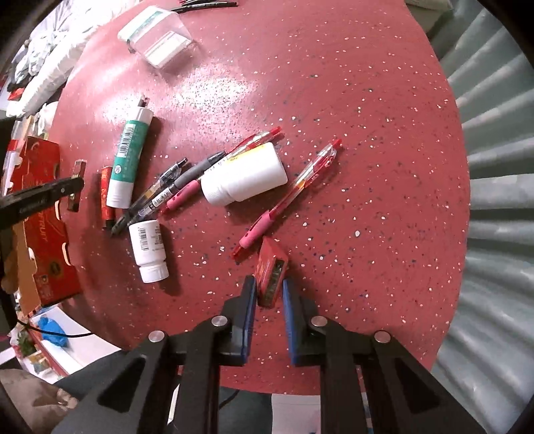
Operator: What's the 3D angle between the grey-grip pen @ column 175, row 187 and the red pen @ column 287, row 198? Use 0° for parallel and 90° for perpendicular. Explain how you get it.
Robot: Ends: left column 129, row 227; right column 224, row 150
Axis, right to left (right, down, forward): (-0.85, 0.51, 0.13)
Other ends: upper column 341, row 140; lower column 233, row 257
Other axis, lower to upper: (0.68, -0.74, -0.05)
Result: 17 degrees
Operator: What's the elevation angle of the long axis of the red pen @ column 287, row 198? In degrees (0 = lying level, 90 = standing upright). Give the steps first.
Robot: Ends: lower column 233, row 257; upper column 341, row 140
Axis, upper to lower (right, down, forward): (-0.68, 0.74, 0.05)
Up: (-0.11, 0.02, -0.99)
Result: 2 degrees
